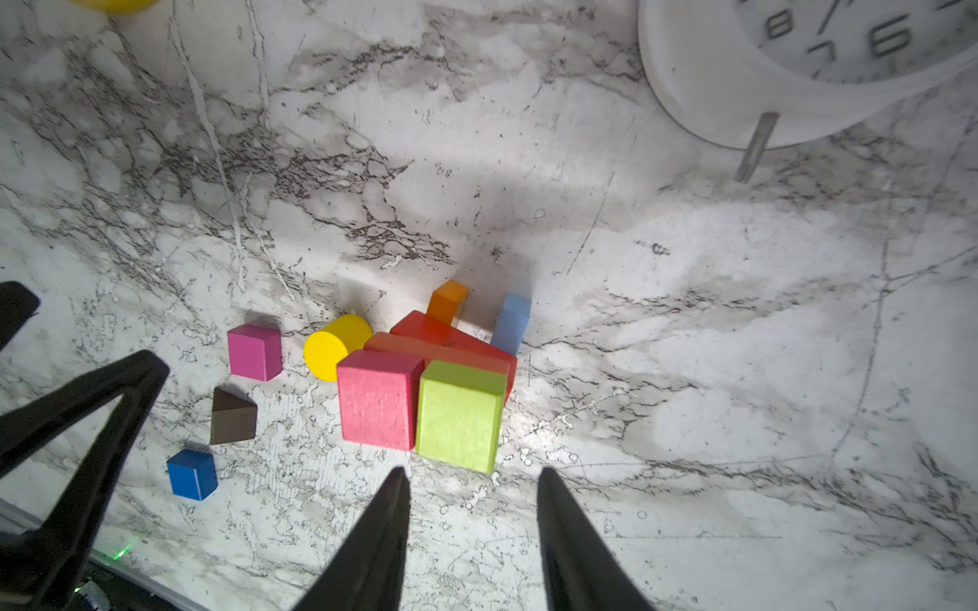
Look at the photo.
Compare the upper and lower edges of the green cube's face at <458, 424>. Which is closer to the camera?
the upper edge
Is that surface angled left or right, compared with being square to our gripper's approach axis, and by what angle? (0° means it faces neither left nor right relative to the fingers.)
left by 12°
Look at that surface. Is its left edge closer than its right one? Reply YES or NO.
NO
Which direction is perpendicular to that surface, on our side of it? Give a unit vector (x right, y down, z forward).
x=-0.15, y=0.26, z=-0.95
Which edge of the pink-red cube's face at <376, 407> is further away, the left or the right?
the left edge
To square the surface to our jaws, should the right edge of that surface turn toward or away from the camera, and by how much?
turn it away from the camera by 13°
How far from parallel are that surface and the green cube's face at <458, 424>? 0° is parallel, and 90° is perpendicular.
2°
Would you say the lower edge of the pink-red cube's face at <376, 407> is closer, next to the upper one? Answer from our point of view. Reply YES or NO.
NO
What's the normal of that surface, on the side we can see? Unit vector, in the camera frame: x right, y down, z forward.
x=-0.18, y=0.27, z=-0.95
